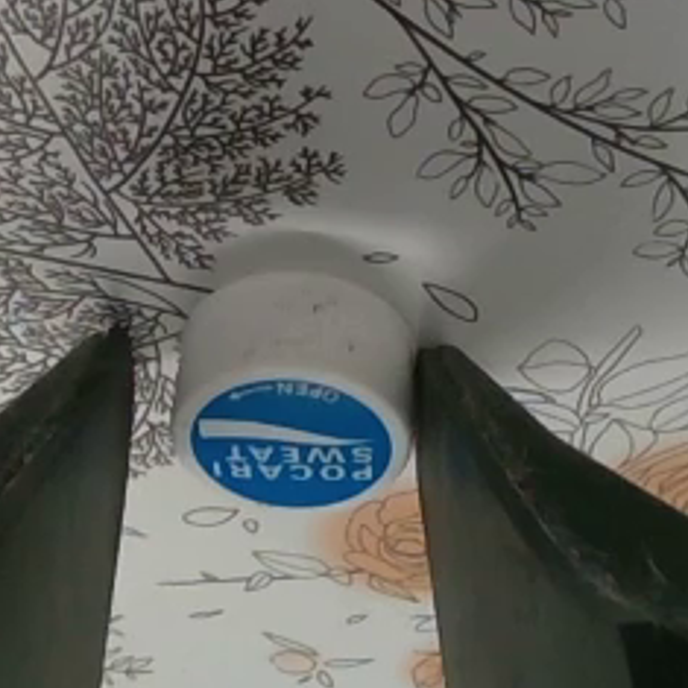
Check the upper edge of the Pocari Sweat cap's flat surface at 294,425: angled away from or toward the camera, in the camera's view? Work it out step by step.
Normal (right, down, forward): x=0.01, y=0.66, z=-0.75
Result: Toward.
